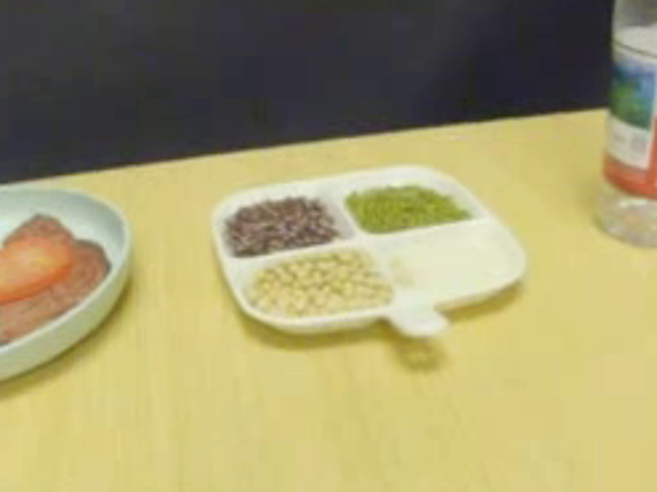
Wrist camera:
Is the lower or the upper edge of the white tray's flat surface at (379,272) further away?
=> Upper.
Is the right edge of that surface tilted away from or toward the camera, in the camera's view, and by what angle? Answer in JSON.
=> {"direction": "toward", "degrees": 1}
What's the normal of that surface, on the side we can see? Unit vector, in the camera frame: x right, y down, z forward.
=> x=-0.04, y=-0.86, z=-0.51
